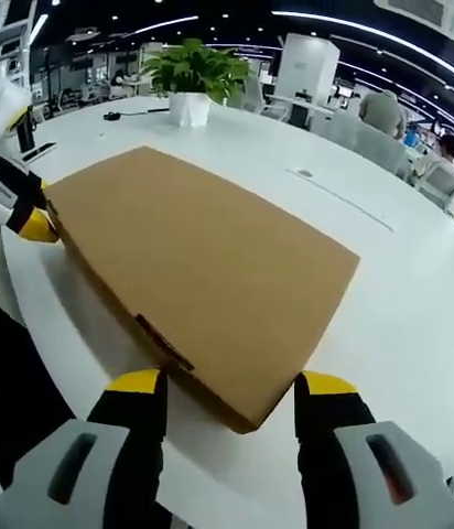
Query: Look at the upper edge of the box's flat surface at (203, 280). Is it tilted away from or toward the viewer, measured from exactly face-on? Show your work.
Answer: Normal (right, down, forward): (0.09, -0.64, -0.76)
Result: away
